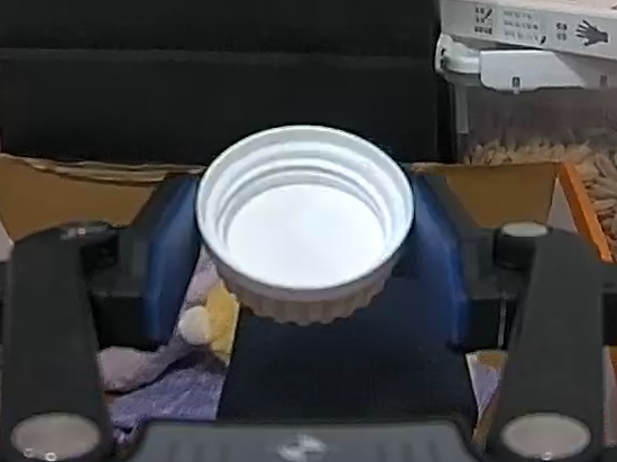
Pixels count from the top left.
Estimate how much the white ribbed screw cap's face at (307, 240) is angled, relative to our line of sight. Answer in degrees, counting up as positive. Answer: 37
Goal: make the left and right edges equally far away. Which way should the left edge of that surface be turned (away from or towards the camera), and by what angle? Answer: Turn it 2° away from the camera
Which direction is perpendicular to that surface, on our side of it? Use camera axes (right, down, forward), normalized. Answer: (0.03, -0.61, -0.79)
